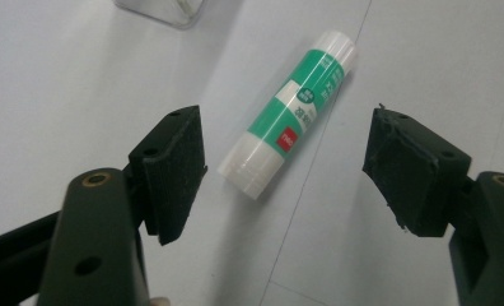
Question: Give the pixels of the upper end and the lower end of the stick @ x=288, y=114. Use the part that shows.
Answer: x=346, y=35 and x=235, y=186

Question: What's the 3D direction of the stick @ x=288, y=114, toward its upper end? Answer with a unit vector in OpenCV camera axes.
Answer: [0.59, -0.80, 0.10]

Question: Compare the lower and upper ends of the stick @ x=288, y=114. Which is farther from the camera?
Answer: upper

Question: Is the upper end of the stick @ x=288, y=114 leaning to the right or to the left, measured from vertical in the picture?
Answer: right

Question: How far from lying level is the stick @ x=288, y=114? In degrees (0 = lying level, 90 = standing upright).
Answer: 0°

